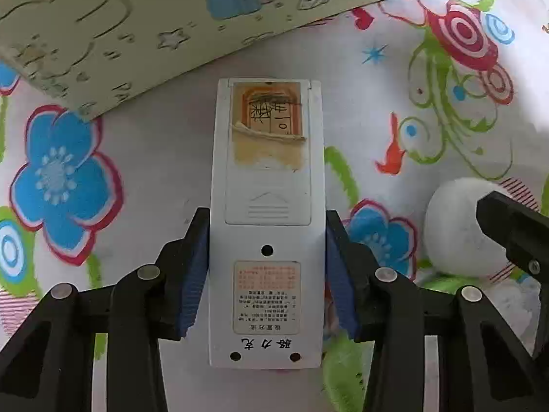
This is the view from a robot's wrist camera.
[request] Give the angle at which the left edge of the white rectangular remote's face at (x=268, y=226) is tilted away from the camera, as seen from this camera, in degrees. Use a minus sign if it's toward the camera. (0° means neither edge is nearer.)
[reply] -1
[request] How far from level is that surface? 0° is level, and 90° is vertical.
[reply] 3°
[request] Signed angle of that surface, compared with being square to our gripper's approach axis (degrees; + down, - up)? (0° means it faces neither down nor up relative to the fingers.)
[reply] -33
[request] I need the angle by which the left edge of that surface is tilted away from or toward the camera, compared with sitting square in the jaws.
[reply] 1° away from the camera
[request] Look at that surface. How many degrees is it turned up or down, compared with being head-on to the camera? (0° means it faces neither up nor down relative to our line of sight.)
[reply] 0°
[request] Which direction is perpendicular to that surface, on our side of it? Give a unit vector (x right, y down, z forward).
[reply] [0.04, -0.08, -1.00]
